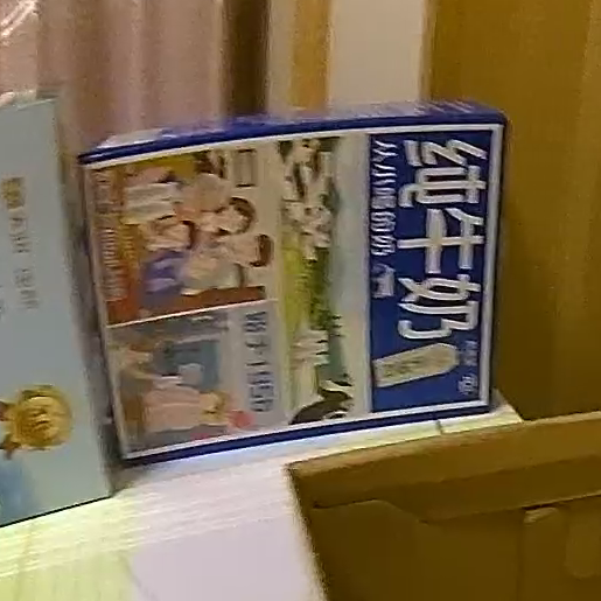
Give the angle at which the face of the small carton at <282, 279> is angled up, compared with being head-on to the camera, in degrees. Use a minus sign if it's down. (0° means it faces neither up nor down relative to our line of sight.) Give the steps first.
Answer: Normal (right, down, forward): x=0.08, y=0.30, z=-0.95
Result: -16
